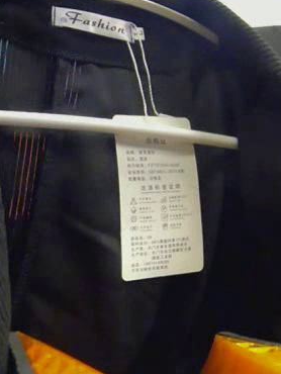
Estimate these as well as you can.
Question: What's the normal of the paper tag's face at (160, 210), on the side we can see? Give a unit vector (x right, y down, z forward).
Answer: (0.47, -0.11, -0.87)

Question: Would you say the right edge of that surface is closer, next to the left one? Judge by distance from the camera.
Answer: no

